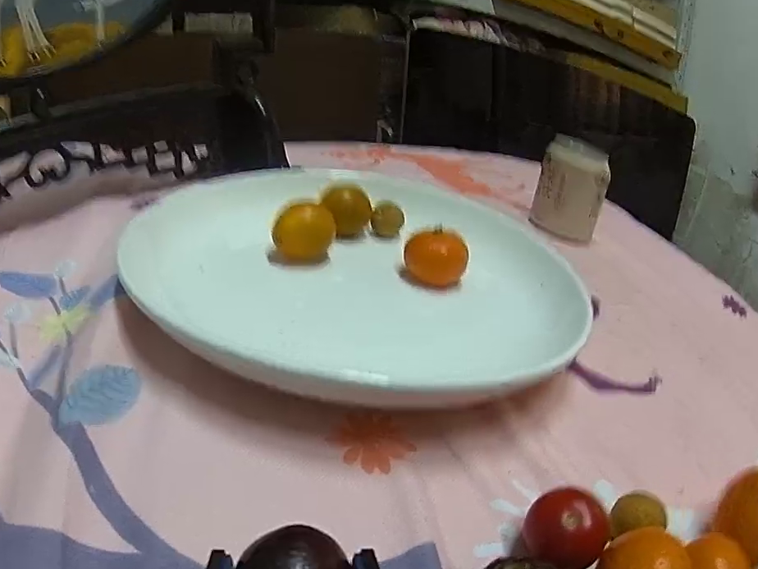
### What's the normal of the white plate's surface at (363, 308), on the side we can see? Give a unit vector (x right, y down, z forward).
(0.15, -0.87, -0.47)

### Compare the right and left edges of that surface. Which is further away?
Right.

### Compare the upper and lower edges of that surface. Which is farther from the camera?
Upper.

